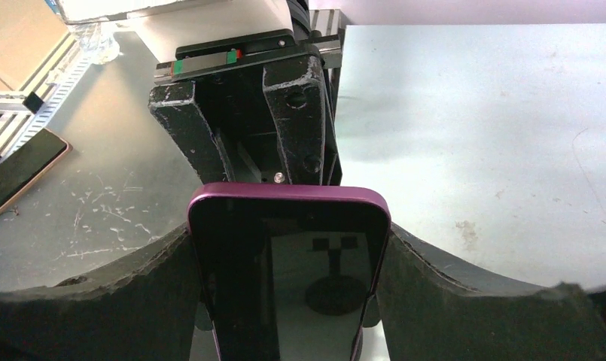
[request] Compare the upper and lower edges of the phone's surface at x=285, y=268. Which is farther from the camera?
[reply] Lower.
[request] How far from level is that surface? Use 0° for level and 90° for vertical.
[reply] 61 deg.
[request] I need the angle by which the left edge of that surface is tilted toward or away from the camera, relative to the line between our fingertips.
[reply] 1 deg away.
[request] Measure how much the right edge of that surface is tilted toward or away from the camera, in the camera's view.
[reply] 3 deg toward.
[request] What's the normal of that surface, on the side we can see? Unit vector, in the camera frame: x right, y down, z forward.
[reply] (0.01, 0.46, -0.89)
